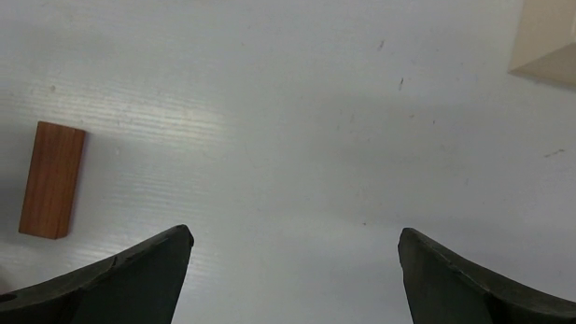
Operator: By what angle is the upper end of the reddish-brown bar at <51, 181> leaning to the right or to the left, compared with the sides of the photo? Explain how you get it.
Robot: Ends: upper <62, 126>; lower <40, 237>
Result: right by 11°
